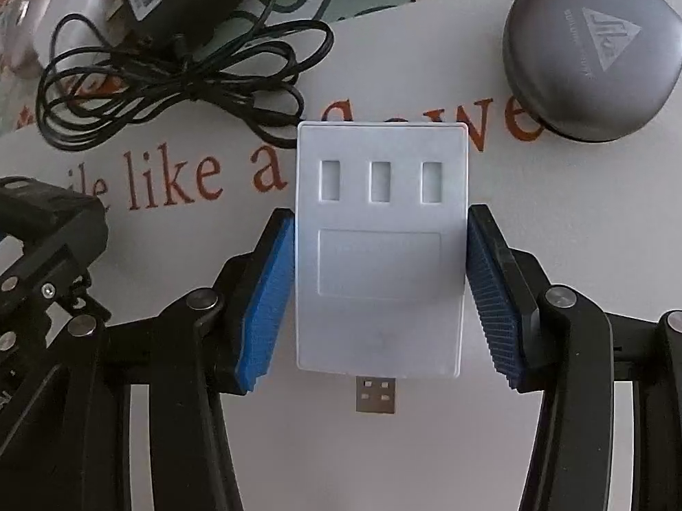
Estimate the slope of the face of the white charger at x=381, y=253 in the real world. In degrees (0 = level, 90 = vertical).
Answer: 8°
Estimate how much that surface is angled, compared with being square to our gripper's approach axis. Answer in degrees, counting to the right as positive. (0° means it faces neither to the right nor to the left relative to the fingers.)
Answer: -5
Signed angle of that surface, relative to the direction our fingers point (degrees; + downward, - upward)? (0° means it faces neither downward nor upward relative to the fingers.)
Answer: -26
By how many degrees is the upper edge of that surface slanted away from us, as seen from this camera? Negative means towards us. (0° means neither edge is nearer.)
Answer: -9
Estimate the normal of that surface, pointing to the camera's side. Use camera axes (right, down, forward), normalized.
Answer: [-0.17, 0.15, -0.97]
